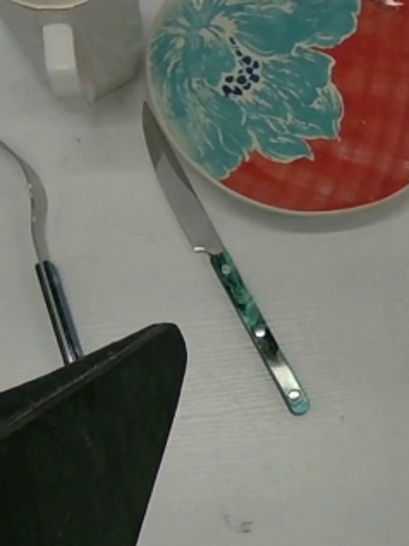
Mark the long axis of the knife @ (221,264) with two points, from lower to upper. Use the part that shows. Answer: (304,413) and (133,107)
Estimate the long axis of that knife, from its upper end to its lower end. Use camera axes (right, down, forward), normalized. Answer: (0.45, 0.84, -0.31)
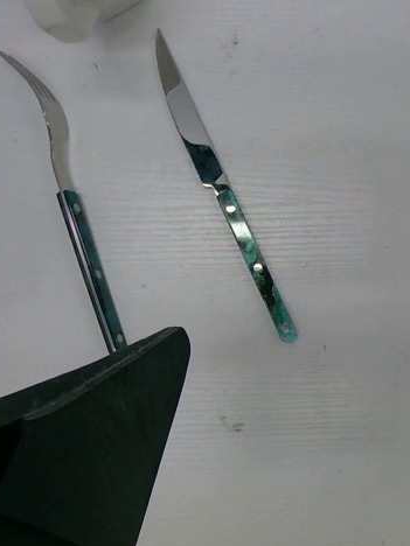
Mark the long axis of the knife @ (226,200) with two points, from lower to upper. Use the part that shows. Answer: (293,341) and (146,33)
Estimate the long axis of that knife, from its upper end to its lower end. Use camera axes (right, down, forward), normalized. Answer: (0.42, 0.90, -0.11)
